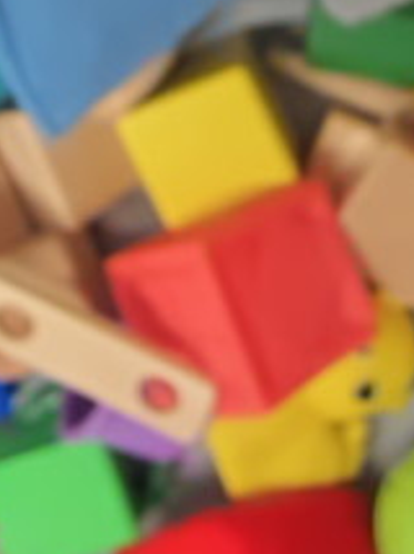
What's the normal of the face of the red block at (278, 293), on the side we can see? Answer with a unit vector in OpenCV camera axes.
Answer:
(0.52, -0.10, -0.84)
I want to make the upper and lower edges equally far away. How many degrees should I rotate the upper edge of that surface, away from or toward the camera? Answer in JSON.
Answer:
{"turn": "toward", "degrees": 7}
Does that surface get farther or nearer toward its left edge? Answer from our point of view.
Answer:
Nearer.
